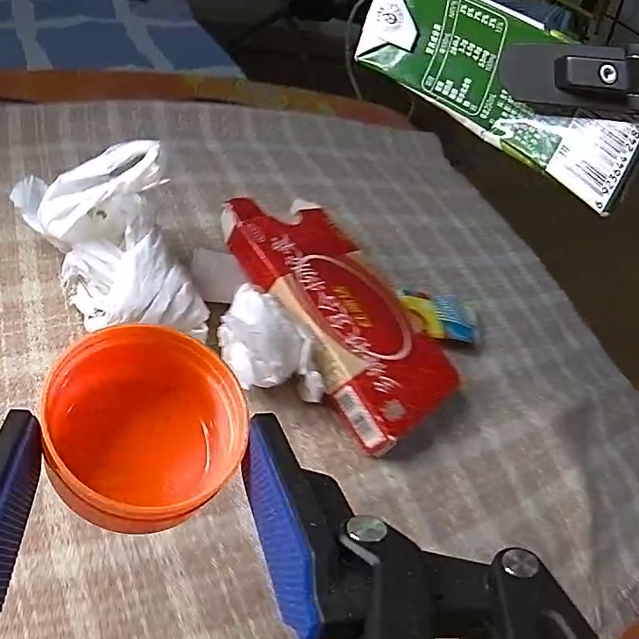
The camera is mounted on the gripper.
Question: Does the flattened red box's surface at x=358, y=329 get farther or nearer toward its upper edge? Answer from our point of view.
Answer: Farther

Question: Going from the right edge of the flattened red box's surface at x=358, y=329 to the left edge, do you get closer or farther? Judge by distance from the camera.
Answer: Closer

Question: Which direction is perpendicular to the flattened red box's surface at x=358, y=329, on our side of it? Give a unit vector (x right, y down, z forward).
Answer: [0.49, -0.54, -0.68]

